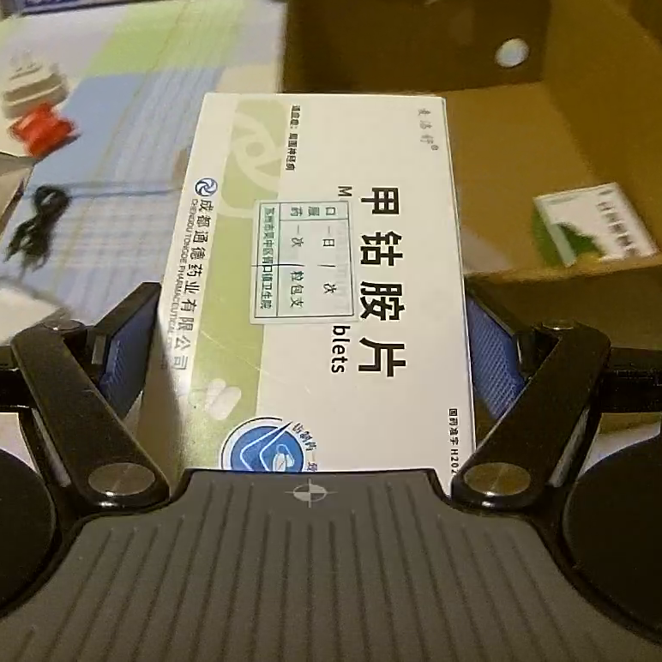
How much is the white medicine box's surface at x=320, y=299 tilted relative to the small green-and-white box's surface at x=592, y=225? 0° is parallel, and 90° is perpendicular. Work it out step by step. Normal (right, down, forward): x=0.00, y=-0.39, z=-0.92
Other normal: x=-0.12, y=-0.59, z=-0.80
Result: 15°
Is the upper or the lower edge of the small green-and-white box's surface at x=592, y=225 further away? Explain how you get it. Normal (right, down, forward): x=-0.12, y=-0.59, z=-0.80
Result: Upper
